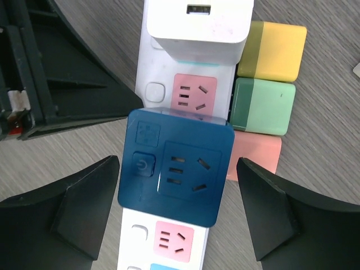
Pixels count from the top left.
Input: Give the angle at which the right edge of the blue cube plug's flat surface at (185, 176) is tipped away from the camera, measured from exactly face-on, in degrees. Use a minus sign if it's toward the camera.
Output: -8
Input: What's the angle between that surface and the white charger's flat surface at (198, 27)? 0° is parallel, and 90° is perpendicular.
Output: 2°
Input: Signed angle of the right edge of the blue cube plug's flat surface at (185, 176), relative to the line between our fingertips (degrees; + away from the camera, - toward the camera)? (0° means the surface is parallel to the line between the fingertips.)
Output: -9
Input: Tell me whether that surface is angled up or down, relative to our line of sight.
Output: down
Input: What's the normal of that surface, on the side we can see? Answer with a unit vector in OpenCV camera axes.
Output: [-0.15, 0.14, -0.98]
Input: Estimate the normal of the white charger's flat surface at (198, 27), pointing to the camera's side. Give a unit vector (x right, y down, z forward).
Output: [-0.18, 0.12, -0.98]
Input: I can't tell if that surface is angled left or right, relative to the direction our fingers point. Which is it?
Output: left
